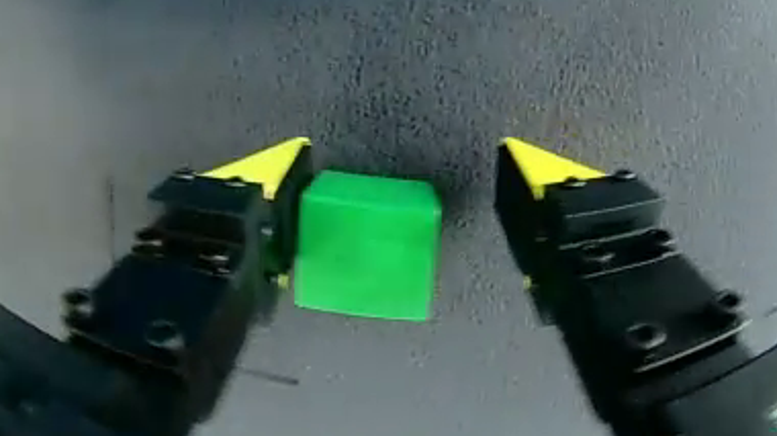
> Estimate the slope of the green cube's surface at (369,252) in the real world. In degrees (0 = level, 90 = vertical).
3 deg
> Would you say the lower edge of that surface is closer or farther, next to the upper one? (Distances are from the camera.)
Farther
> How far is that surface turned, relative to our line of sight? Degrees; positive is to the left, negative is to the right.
3
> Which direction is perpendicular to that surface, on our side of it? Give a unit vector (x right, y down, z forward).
[0.00, 0.31, -0.95]
